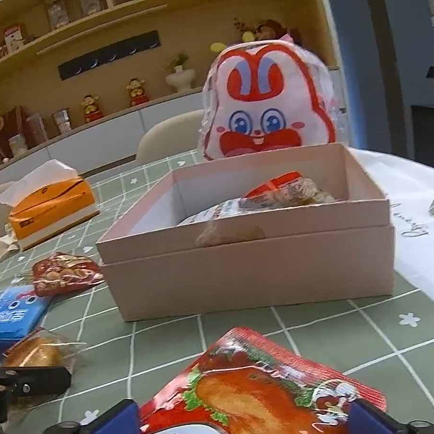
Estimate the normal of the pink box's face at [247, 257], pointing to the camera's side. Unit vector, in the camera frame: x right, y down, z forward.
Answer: x=-0.18, y=0.32, z=-0.93
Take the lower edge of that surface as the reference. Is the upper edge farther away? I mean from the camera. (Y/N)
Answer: N
